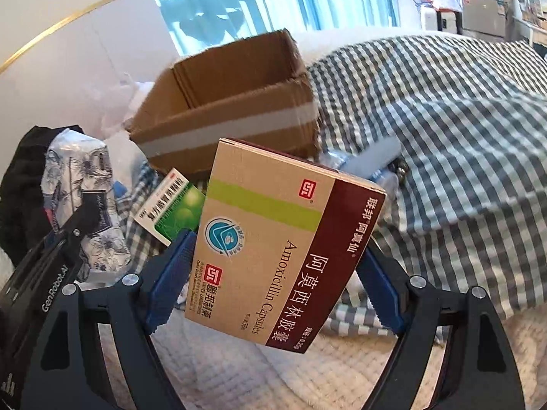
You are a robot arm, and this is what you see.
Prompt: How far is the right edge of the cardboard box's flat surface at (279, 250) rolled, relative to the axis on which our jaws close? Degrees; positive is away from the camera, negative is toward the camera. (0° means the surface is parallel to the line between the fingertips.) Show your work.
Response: Normal (right, down, forward): [-0.10, 0.23, -0.97]
Line between the fingertips: [1.00, 0.00, 0.00]
Result: -6

